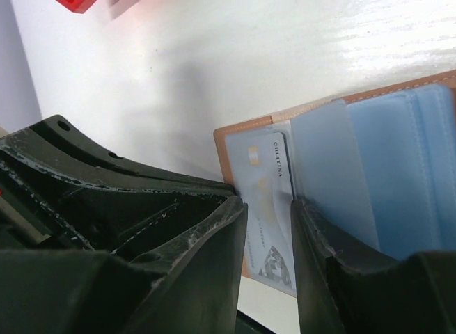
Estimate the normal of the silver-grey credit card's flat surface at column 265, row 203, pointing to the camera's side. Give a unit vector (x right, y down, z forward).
[-0.79, 0.15, -0.60]
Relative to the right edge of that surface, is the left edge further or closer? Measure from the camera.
Further
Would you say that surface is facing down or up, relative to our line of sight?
Down
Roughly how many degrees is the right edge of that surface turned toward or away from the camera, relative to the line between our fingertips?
Toward by 44°
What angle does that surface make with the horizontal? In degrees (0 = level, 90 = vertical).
5°
